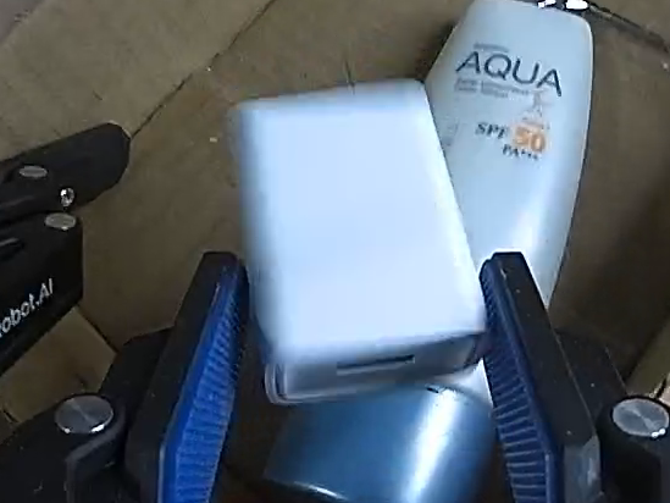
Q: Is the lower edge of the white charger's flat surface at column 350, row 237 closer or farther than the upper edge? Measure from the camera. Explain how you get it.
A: Normal (right, down, forward): [0.07, -0.35, -0.94]
Result: Closer.
